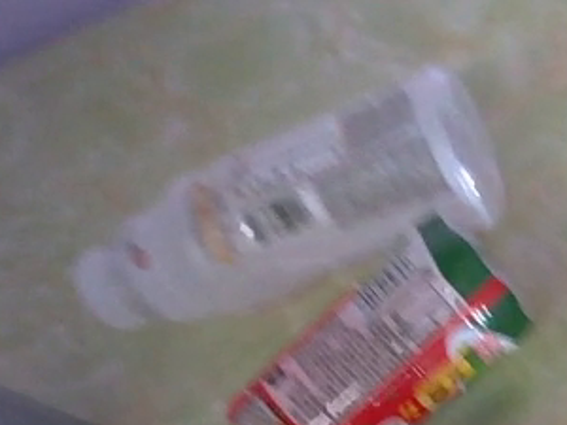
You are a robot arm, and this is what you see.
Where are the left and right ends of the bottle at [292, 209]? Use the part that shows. [87, 307] and [480, 120]
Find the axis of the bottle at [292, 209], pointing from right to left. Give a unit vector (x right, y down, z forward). [-0.81, 0.42, 0.42]
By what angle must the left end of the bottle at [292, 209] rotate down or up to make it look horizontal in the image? turn it 25 deg up
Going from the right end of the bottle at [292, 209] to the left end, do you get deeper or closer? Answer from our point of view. deeper
